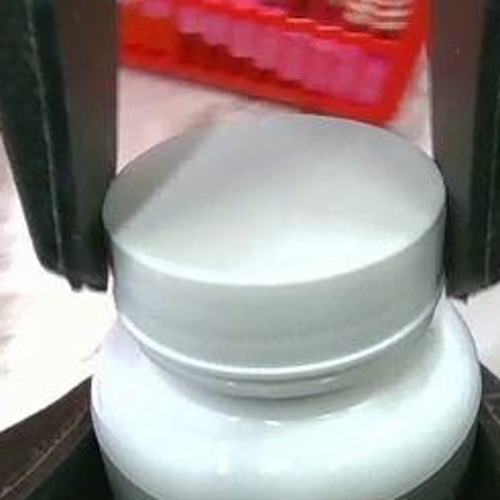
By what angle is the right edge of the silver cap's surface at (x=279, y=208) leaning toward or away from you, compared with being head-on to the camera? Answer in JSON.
{"direction": "toward", "degrees": 5}
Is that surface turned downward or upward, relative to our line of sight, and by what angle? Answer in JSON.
{"direction": "up", "degrees": 58}
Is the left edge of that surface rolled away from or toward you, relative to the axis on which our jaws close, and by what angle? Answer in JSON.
{"direction": "none", "degrees": 0}
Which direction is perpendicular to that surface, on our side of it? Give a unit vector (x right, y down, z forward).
x=-0.07, y=-0.82, z=-0.56
